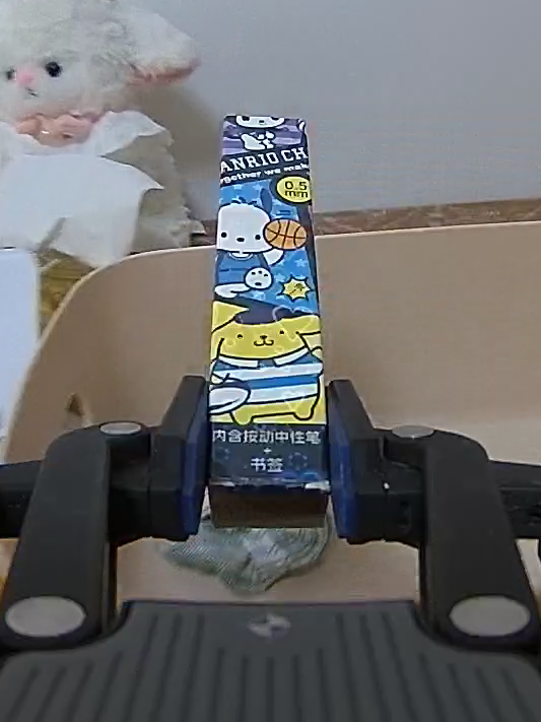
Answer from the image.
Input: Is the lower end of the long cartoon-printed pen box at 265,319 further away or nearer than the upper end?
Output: Nearer.
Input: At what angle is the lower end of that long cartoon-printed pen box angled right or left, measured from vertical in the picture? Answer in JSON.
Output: {"direction": "right", "degrees": 1}
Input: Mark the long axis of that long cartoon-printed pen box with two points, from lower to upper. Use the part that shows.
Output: 269,523 and 262,115
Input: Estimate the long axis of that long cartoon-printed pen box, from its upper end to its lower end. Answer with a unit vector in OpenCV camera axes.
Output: [0.02, 0.79, -0.61]
